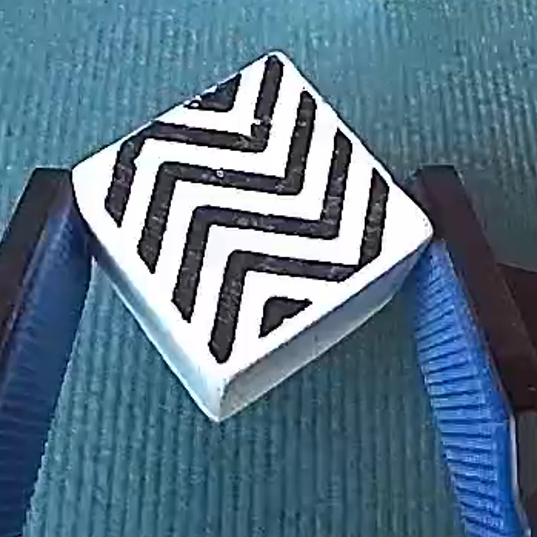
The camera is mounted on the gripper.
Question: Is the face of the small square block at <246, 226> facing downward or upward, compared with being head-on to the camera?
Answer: Upward.

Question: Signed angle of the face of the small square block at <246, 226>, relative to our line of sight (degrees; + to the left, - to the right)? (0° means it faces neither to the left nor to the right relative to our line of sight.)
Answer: -1

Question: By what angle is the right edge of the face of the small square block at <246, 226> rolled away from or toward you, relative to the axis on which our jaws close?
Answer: 0°.

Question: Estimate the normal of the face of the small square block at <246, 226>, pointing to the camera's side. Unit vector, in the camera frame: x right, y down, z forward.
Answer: x=0.03, y=-0.33, z=-0.94

